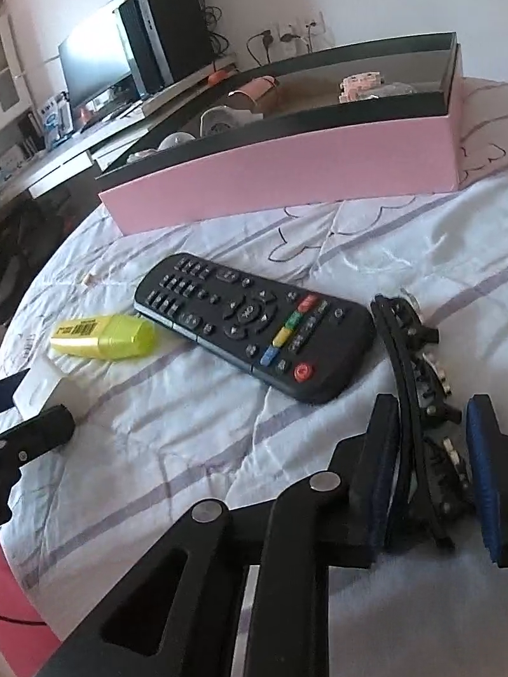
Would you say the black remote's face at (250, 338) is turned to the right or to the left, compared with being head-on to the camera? to the left
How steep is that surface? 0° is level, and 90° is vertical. 2°
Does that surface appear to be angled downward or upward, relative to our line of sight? upward
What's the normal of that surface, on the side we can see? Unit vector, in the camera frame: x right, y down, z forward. (-0.43, -0.59, -0.68)
